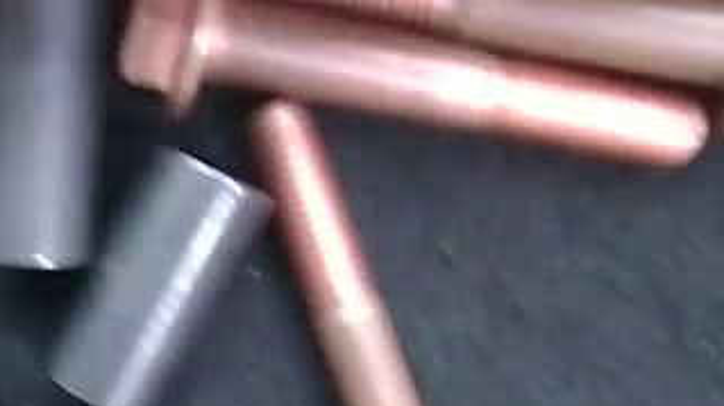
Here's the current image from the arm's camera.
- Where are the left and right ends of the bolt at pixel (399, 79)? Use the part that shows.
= (123, 40) and (709, 129)
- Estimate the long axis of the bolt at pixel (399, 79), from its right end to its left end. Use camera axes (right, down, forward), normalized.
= (-0.94, -0.18, -0.30)
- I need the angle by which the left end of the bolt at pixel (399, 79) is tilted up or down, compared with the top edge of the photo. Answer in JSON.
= {"direction": "up", "degrees": 9}
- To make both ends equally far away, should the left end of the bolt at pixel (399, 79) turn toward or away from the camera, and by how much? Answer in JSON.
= {"turn": "away", "degrees": 19}
